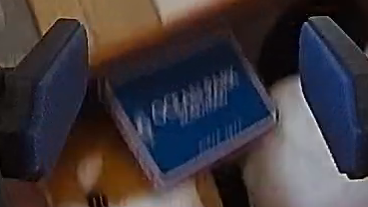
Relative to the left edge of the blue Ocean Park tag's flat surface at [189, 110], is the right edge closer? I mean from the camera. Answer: No.
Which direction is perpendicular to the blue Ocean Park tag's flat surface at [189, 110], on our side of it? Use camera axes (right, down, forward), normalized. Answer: [0.55, -0.28, -0.79]
